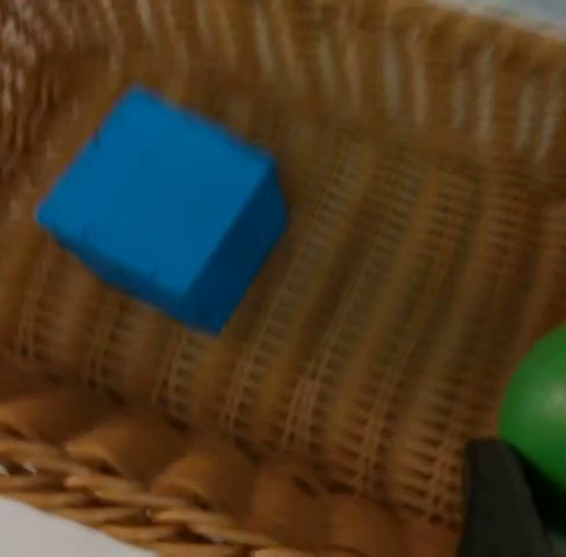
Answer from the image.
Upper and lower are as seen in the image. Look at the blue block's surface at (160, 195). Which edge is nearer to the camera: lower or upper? The lower edge.
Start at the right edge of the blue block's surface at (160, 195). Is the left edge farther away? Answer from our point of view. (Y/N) Y
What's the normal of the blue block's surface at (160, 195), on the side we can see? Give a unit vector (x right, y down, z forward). x=-0.08, y=-0.37, z=-0.93
